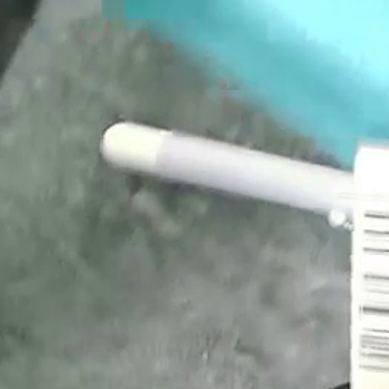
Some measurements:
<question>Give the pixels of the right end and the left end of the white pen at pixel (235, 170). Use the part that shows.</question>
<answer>(354, 196) and (100, 140)</answer>
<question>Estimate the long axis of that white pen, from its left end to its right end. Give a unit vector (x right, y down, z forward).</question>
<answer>x=0.94, y=0.18, z=-0.28</answer>
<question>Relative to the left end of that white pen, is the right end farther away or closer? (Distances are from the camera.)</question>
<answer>Closer.</answer>
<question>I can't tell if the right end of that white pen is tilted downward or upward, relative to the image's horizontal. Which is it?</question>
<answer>Down.</answer>
